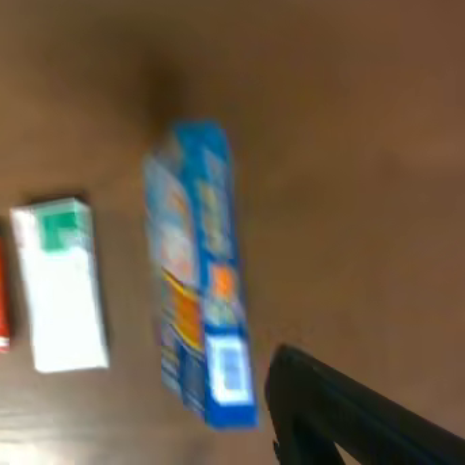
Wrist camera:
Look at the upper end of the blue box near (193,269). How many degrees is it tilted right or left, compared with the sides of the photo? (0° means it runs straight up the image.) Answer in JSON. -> {"direction": "left", "degrees": 5}
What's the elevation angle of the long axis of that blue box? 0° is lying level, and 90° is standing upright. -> 2 degrees
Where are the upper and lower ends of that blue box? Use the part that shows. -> (181,122) and (206,428)
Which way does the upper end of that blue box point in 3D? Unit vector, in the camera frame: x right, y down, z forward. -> [-0.08, -1.00, 0.03]
